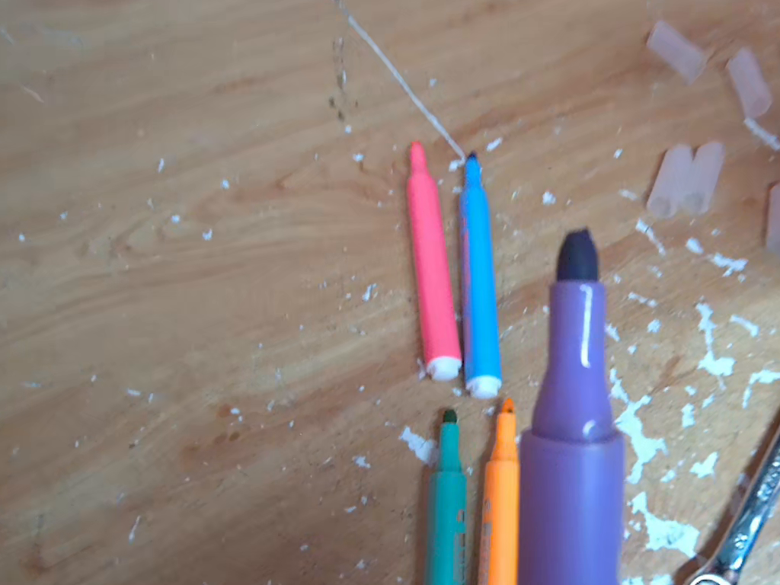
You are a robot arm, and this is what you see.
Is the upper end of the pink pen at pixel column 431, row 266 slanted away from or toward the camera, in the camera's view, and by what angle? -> 33 degrees away
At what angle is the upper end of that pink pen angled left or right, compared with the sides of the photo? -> 7 degrees left
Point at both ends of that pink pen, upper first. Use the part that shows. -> column 416, row 141 and column 445, row 381
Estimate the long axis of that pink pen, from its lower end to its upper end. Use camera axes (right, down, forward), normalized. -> (-0.06, -0.87, 0.49)
